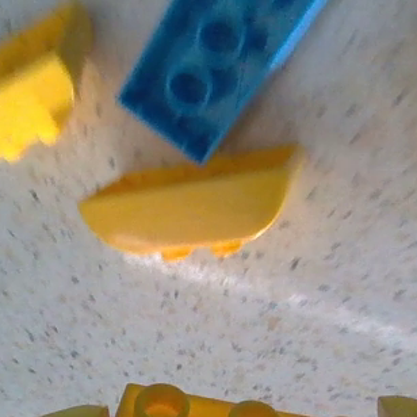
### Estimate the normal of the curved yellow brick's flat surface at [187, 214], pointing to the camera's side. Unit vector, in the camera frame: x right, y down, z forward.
[-0.30, 0.31, -0.90]

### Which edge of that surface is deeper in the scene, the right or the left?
The left edge.

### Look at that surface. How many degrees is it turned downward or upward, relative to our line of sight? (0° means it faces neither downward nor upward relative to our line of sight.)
Downward by 20°.

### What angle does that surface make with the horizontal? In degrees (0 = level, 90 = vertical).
0°.

